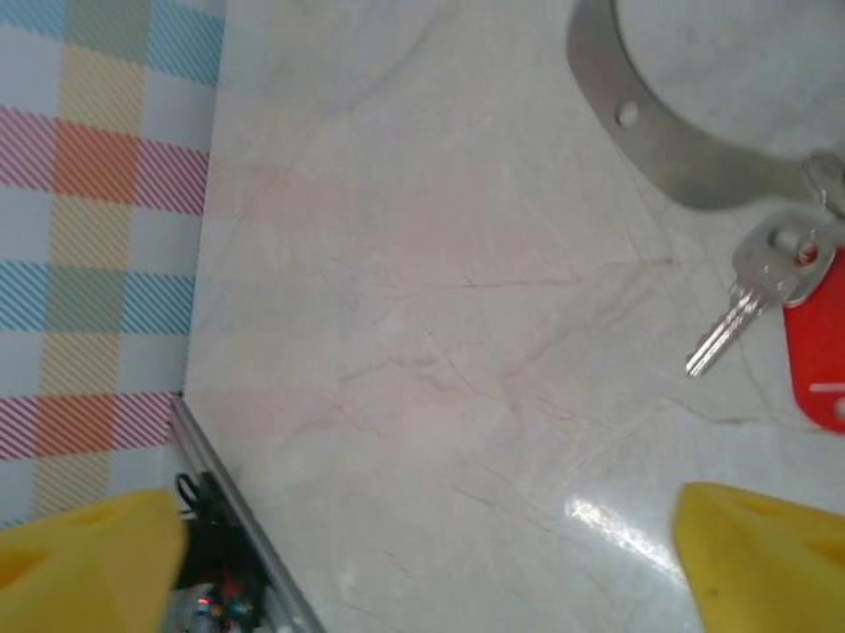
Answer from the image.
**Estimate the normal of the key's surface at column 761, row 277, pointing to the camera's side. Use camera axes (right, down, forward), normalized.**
(-0.81, -0.08, -0.58)

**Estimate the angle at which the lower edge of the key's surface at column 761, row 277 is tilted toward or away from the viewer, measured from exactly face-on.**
8 deg toward the viewer

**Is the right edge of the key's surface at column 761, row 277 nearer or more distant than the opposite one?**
nearer

